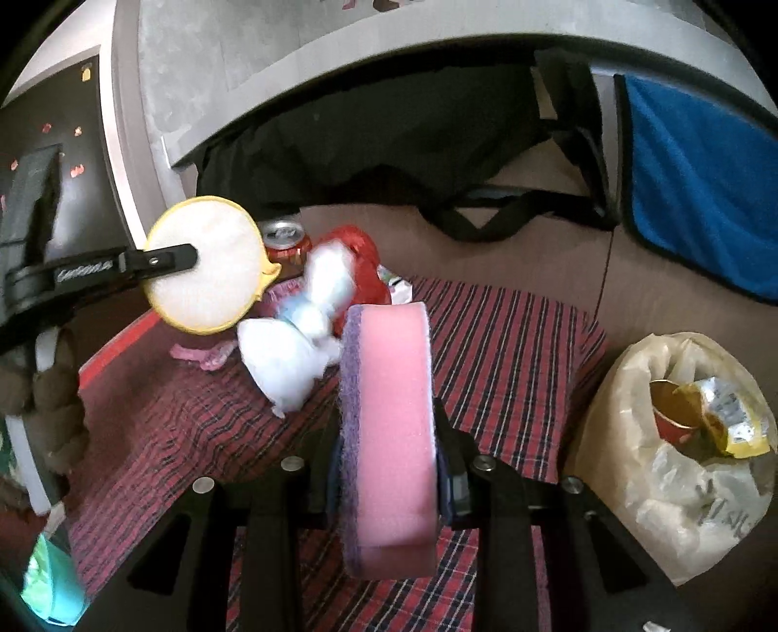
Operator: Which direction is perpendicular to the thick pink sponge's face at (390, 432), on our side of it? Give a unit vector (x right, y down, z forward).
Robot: x=-0.04, y=-0.53, z=-0.85
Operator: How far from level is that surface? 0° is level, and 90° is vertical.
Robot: 24 degrees.
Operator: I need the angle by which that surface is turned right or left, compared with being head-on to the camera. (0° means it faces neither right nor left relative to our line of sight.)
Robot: Left by 2 degrees.
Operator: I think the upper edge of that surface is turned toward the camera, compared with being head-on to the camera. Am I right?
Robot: No.
